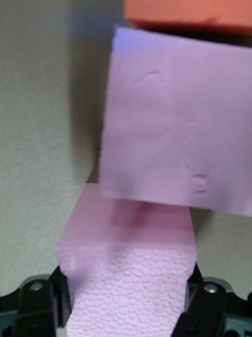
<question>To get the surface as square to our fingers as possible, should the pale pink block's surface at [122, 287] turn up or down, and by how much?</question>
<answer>Turn it up by 14 degrees.</answer>
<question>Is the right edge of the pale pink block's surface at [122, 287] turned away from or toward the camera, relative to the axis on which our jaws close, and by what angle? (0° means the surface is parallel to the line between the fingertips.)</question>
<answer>0 degrees.</answer>
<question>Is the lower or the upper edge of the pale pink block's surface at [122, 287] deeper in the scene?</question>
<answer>Lower.</answer>
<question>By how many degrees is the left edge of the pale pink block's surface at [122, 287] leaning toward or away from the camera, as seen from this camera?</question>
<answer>Away by 5 degrees.</answer>
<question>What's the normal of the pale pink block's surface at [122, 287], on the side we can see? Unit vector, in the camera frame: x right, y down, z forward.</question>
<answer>[-0.07, 0.34, -0.94]</answer>
